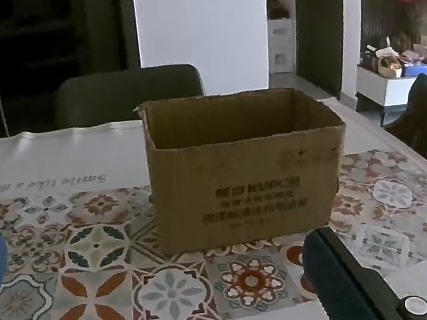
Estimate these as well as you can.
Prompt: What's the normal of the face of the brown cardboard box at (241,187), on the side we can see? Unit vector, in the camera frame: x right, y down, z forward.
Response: (0.22, 0.49, -0.85)

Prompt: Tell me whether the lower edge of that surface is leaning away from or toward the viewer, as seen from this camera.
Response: Away.

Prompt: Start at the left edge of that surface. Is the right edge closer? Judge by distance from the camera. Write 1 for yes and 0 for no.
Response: 0

